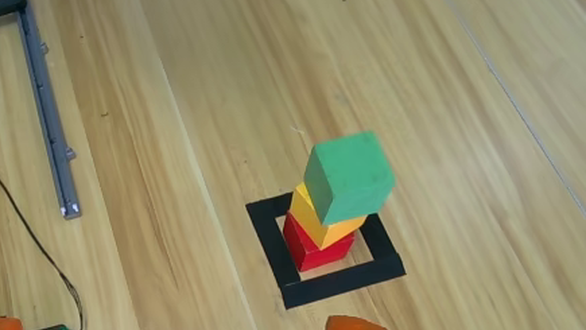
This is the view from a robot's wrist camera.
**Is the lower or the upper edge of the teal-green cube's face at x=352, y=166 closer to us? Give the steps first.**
Normal (right, down, forward): x=0.10, y=-0.53, z=-0.84
Result: The lower edge.

